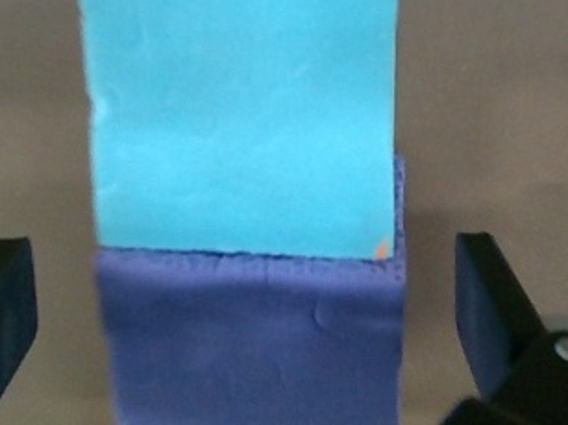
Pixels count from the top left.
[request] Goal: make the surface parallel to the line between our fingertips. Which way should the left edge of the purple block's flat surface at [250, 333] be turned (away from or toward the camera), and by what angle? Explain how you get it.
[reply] Normal (right, down, forward): [-0.13, 0.51, -0.85]
Line between the fingertips: [1.00, -0.01, -0.01]
Result: turn it 7° toward the camera
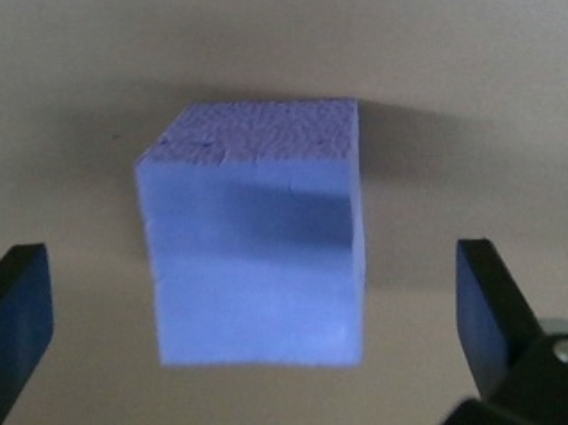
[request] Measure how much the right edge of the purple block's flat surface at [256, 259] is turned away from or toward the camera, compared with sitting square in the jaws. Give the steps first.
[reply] Normal (right, down, forward): [-0.14, 0.40, -0.91]
Line between the fingertips: [1.00, -0.01, -0.02]
Result: 8° toward the camera
